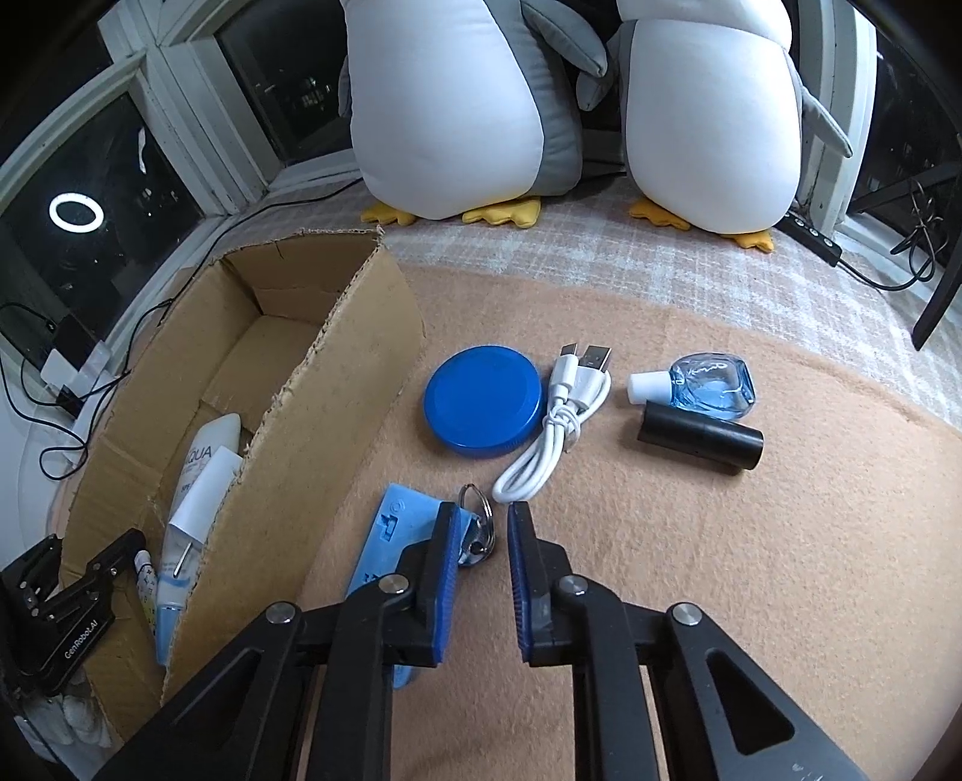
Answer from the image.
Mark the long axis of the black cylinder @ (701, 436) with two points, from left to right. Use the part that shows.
(641, 419) and (761, 454)

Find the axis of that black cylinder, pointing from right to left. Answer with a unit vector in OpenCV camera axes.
(-0.90, -0.23, 0.38)

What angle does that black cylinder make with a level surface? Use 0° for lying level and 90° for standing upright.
0°.

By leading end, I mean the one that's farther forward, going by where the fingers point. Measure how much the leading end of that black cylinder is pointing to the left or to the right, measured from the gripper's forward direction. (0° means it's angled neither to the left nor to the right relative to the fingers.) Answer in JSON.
{"direction": "left", "degrees": 65}

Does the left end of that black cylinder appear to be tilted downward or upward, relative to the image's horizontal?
Up.

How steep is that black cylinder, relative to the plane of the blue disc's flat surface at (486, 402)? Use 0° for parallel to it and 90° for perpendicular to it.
1°.

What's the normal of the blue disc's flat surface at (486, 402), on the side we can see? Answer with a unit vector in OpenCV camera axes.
(-0.20, -0.50, -0.84)

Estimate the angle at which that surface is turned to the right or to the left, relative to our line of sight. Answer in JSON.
{"direction": "left", "degrees": 12}

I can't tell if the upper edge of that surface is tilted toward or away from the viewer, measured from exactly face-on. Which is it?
Away.

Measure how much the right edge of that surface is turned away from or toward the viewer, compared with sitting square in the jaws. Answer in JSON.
{"direction": "toward", "degrees": 12}

